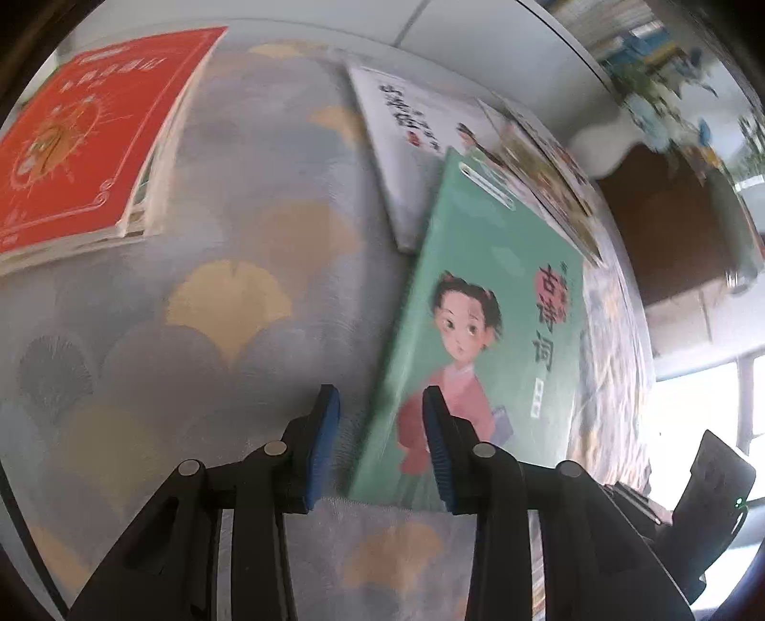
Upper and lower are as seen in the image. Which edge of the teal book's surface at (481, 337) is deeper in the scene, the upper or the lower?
the upper edge
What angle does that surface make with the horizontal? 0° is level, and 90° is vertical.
2°
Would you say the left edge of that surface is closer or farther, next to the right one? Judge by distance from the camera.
closer
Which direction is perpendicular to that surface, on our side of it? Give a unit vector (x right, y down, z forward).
x=0.38, y=-0.28, z=-0.88
